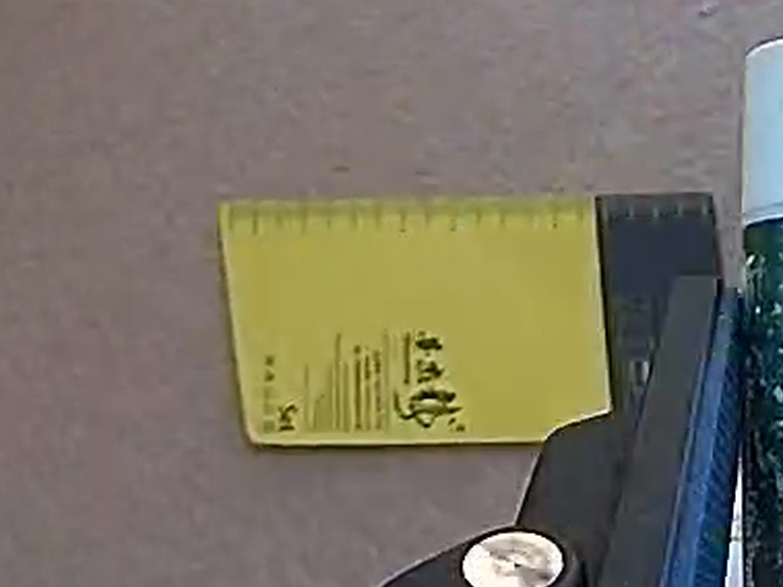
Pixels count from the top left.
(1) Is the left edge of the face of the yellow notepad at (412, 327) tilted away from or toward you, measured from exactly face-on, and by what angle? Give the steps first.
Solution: Normal (right, down, forward): [-0.09, -0.36, -0.93]
Result: Away by 5°
